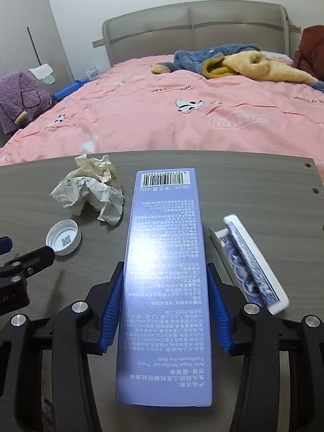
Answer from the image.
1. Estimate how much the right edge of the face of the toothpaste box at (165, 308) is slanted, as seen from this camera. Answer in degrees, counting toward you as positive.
6
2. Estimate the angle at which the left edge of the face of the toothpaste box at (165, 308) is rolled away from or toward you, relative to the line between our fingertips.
Away by 6 degrees.
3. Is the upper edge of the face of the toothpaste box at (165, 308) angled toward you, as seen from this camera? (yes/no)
No.
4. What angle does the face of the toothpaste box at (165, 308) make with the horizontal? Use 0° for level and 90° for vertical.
5 degrees.
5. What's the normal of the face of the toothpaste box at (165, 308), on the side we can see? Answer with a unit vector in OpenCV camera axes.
x=-0.11, y=-0.64, z=-0.76
